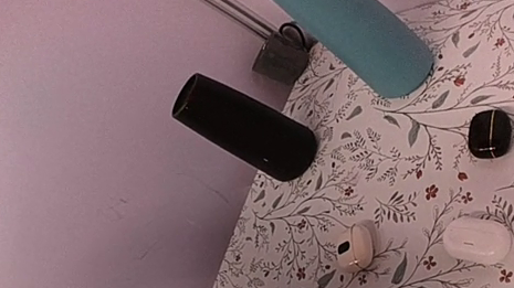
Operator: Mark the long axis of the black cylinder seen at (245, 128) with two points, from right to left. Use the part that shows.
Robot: (310, 164) and (179, 93)
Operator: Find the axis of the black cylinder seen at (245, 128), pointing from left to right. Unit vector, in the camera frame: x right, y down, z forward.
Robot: x=0.81, y=0.45, z=0.37
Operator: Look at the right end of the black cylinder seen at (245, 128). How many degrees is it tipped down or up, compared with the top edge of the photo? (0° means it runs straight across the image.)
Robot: 29° down.
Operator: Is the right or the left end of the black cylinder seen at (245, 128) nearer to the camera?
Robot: Left.
